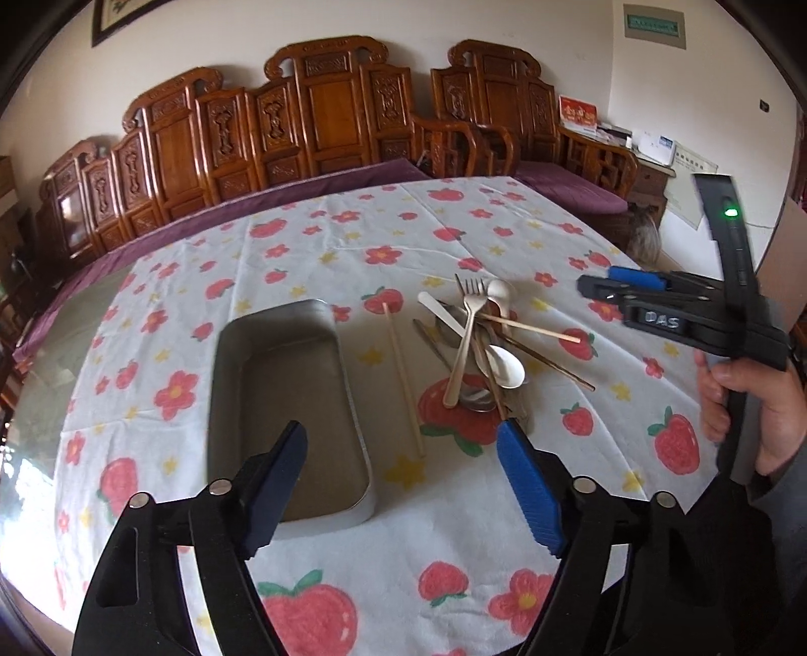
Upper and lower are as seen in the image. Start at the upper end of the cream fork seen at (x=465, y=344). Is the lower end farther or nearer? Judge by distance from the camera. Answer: Nearer.
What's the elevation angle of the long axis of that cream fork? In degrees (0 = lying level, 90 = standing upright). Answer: 17 deg.
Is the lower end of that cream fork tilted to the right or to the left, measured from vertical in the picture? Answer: Left.
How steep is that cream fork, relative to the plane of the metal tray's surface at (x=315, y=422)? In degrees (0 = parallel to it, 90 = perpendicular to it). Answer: 17 deg.
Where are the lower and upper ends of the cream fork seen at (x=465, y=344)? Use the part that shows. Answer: (x=448, y=408) and (x=479, y=279)
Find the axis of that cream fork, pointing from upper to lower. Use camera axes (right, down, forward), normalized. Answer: (-0.29, 0.86, -0.43)
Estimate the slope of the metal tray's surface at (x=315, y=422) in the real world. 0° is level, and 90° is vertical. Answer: 1 deg.
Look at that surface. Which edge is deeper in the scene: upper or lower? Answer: Upper.
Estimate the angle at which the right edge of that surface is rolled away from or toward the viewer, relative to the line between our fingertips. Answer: 2 deg toward.
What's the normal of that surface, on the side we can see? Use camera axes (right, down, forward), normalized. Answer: (-0.01, -0.70, -0.71)
